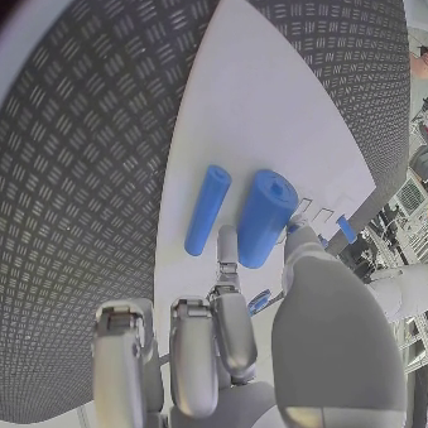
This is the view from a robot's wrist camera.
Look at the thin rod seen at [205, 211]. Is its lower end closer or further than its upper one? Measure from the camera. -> Further.
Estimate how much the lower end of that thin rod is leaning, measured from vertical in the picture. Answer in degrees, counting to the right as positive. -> -20
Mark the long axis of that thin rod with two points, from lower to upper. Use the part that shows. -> [191, 255] and [222, 168]
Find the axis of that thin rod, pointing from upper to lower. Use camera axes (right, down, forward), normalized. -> (-0.37, 0.77, 0.53)
